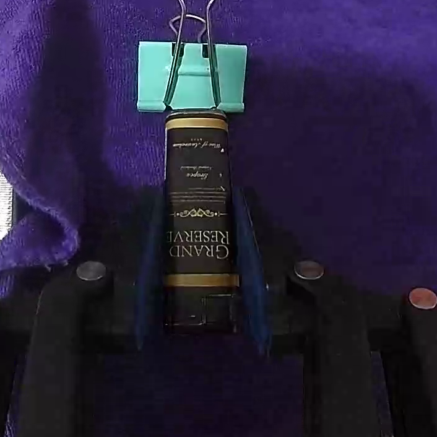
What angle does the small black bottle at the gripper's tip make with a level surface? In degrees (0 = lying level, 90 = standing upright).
3 degrees

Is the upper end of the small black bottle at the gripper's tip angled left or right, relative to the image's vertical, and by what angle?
3 degrees left

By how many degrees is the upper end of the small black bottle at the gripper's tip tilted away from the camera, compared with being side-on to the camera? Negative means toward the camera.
18

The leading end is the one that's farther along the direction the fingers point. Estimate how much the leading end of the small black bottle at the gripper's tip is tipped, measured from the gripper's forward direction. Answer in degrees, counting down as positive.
-40

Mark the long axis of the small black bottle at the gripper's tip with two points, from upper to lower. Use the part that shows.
(194, 110) and (204, 333)

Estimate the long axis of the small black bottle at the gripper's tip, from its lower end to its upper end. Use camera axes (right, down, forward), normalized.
[-0.06, -0.96, 0.29]

